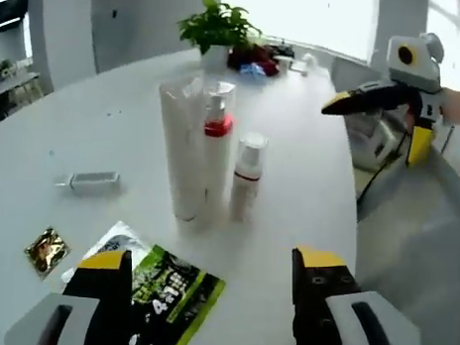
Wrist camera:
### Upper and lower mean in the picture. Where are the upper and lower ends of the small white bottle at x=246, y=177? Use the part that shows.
x=255, y=133 and x=236, y=220

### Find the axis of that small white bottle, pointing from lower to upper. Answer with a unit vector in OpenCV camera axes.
[0.13, -0.82, -0.56]

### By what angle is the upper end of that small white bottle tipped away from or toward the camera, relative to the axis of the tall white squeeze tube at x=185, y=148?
5° away

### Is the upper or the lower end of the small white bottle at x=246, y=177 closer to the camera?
upper

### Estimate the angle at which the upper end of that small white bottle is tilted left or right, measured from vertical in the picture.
12° right

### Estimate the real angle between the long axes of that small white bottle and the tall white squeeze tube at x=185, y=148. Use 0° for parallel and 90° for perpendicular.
5°

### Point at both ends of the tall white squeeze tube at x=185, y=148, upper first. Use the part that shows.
x=183, y=77 and x=188, y=220

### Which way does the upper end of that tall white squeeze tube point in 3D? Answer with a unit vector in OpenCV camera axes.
[0.09, -0.77, -0.63]

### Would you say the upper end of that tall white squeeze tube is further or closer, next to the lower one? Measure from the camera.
closer

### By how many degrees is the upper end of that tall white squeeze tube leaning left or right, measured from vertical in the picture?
2° left

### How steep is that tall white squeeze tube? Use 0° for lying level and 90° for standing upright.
89°

